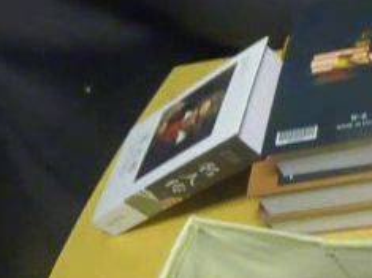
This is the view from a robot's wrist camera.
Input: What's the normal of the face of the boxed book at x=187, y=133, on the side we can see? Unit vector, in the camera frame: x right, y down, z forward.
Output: [-0.75, -0.56, -0.35]
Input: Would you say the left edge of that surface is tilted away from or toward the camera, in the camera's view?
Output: away
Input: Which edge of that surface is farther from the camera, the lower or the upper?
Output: upper
